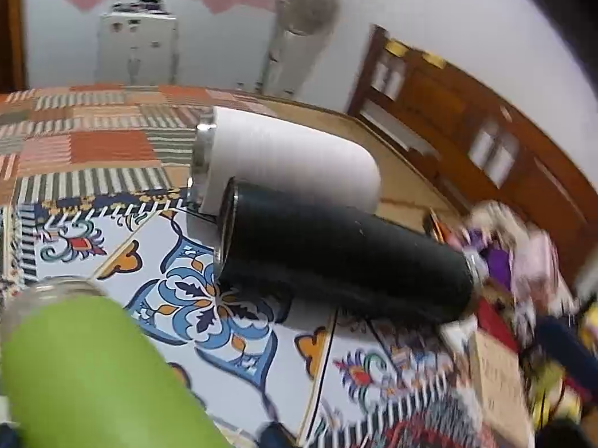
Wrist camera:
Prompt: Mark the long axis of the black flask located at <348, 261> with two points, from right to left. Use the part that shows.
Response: <474, 306> and <216, 228>

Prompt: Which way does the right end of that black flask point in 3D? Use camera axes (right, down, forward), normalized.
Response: (0.91, 0.22, 0.37)

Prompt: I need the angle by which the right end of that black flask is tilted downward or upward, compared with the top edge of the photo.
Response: 17 degrees down

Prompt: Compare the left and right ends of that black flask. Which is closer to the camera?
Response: Left

